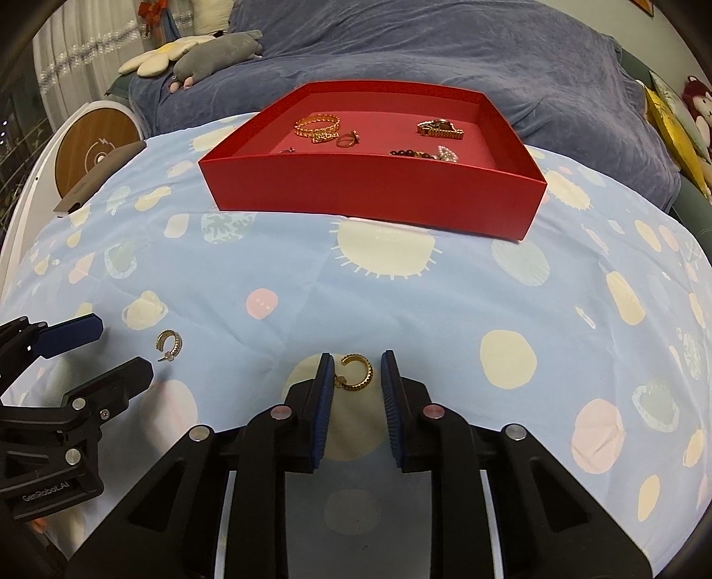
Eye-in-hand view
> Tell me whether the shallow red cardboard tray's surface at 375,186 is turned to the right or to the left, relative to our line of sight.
left
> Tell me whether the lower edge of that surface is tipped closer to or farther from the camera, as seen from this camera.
farther
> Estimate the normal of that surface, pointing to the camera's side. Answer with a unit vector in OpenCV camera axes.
x=-0.21, y=0.81, z=-0.55
